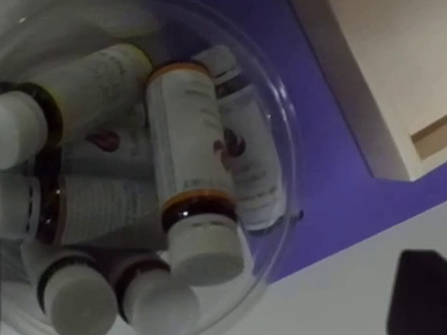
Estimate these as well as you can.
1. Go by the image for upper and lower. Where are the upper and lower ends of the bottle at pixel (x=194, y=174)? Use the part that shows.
(x=177, y=62) and (x=211, y=285)
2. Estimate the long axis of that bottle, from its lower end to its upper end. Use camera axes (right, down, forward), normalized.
[-0.15, -0.83, 0.55]
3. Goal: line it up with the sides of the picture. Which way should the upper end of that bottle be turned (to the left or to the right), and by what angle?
Turn it to the right by 9 degrees.
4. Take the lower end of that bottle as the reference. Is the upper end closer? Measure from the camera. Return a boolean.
False
